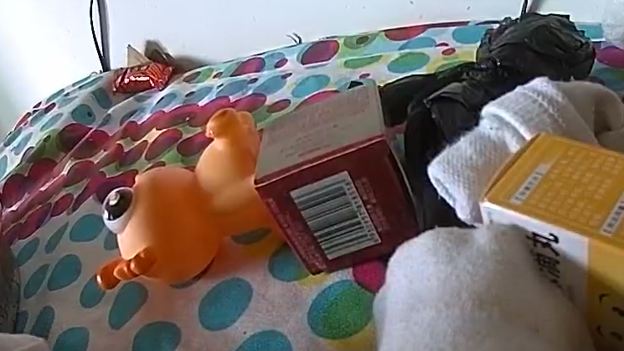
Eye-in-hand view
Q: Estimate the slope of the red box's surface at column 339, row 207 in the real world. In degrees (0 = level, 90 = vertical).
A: 88 deg
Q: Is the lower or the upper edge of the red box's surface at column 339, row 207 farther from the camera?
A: the lower edge
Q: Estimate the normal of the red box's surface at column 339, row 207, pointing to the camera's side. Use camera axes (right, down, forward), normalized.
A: [-0.02, 0.55, -0.83]
